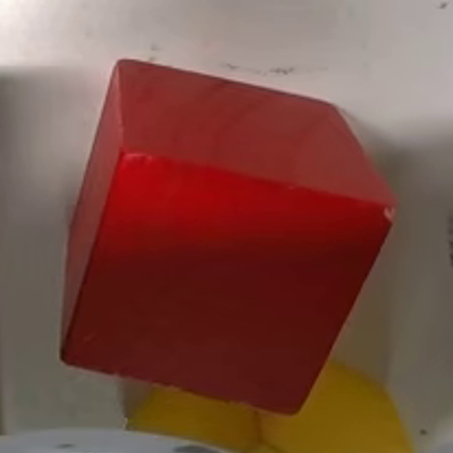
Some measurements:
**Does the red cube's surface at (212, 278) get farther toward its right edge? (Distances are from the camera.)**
yes

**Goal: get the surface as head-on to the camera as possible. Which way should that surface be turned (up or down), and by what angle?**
turn it up by 27°

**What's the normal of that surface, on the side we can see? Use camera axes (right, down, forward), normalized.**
x=0.21, y=0.40, z=-0.89

